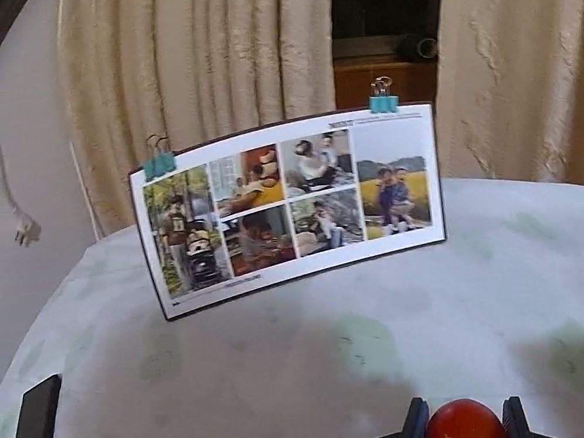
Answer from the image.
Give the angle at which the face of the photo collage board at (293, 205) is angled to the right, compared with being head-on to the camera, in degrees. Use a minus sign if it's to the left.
1

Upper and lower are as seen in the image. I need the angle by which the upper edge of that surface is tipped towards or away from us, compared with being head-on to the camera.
4° towards

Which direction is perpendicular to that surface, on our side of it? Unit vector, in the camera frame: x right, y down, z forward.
[0.02, 0.11, -0.99]

